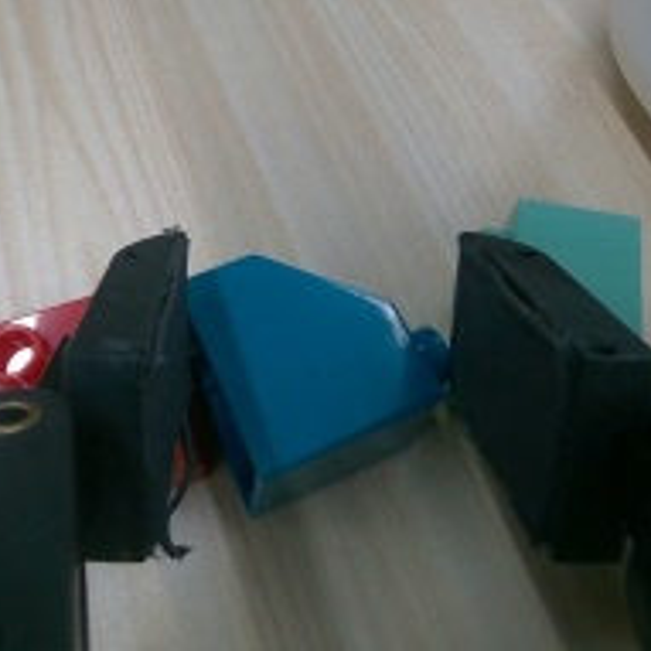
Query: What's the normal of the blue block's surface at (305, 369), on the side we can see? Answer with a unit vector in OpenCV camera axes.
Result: (0.09, -0.41, -0.91)
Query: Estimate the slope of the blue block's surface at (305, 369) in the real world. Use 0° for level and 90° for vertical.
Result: 4 degrees
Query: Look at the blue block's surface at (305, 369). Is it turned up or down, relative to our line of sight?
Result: up
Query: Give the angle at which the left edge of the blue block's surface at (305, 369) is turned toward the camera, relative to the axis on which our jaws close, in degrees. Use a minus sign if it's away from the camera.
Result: 0
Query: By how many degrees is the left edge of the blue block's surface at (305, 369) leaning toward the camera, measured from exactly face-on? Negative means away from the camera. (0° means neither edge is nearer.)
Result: 4
